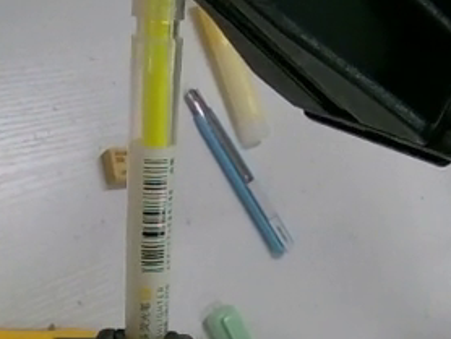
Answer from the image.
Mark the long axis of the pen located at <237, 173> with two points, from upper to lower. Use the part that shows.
<188, 91> and <285, 253>
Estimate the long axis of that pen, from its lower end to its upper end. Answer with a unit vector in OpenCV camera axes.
x=-0.52, y=-0.85, z=-0.06
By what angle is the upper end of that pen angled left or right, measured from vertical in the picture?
left by 31 degrees
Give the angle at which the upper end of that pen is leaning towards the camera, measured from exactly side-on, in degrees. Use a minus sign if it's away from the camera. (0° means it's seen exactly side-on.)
4
